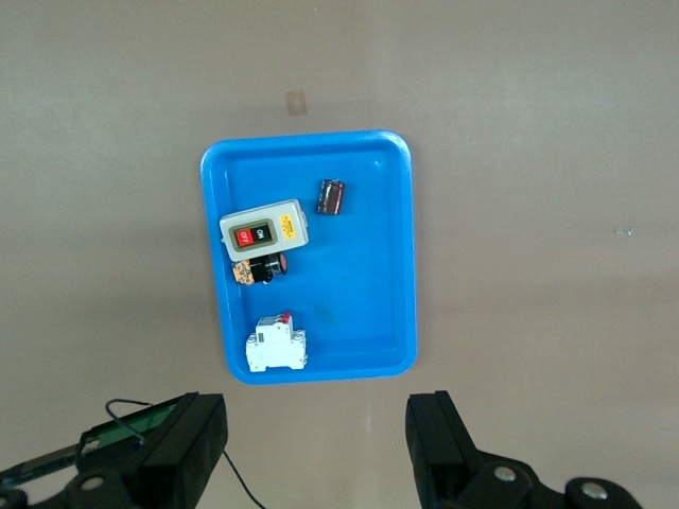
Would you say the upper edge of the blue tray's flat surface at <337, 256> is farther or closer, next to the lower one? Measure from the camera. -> Closer
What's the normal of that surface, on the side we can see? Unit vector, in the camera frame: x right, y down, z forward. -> [0.00, 0.21, -0.98]
